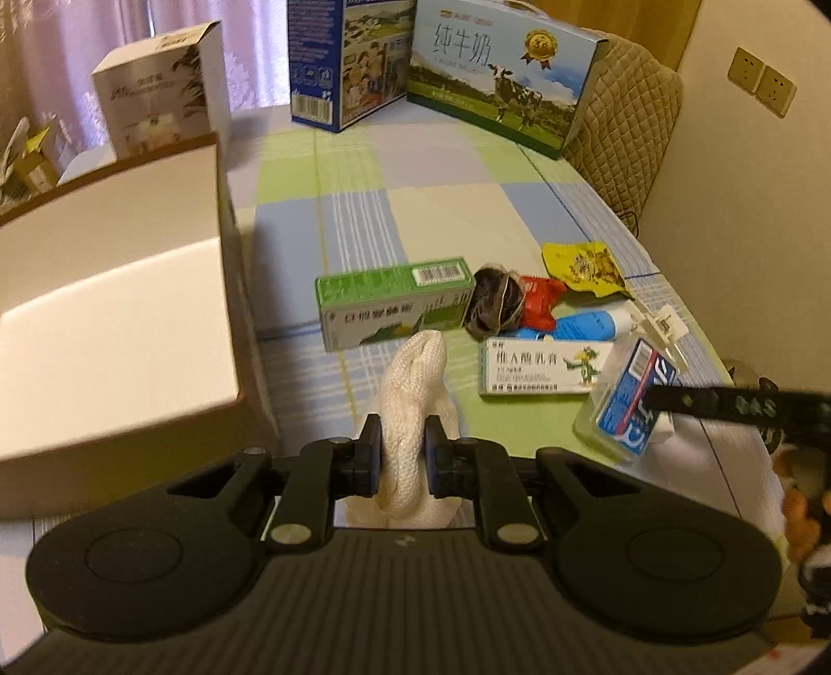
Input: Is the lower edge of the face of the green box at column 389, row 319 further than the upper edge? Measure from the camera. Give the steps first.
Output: Normal (right, down, forward): (0.29, 0.78, -0.55)
Result: Yes
